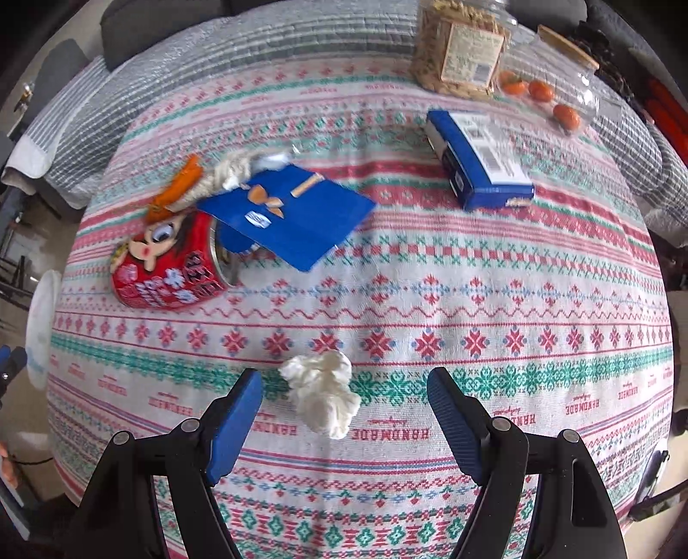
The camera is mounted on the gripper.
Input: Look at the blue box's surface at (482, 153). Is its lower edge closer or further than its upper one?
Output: closer
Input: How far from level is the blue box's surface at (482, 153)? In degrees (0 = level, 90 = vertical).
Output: 4 degrees
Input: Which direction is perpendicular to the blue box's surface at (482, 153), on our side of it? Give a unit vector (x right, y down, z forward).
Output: [-0.12, -0.31, -0.94]
